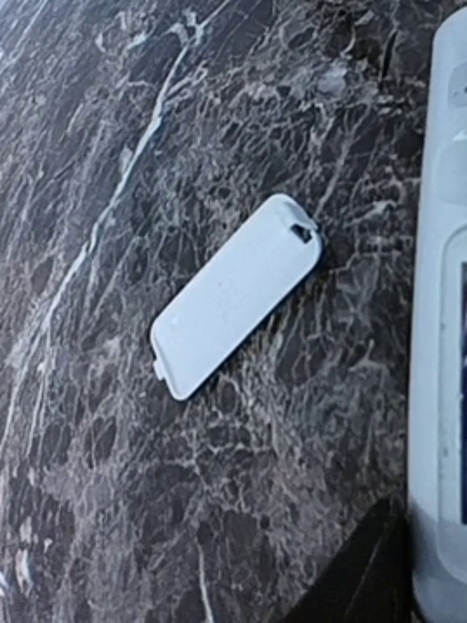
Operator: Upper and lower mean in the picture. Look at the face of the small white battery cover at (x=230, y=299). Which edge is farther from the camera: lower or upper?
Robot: Upper.
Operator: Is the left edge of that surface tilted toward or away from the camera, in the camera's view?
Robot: Away.
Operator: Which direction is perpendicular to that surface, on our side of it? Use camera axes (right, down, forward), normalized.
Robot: (-0.67, -0.24, -0.70)
